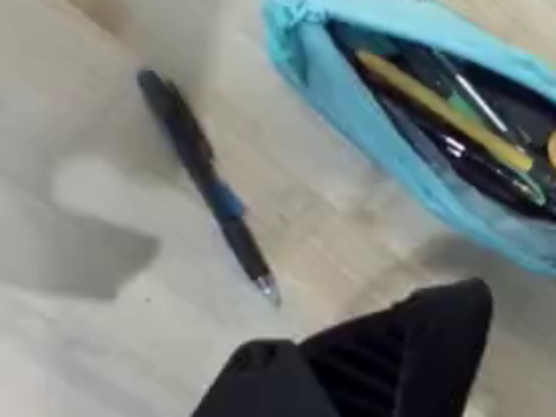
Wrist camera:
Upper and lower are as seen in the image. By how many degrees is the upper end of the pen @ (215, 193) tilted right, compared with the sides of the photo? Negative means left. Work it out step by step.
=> Ends: upper (149, 69); lower (276, 306)
Result: -28
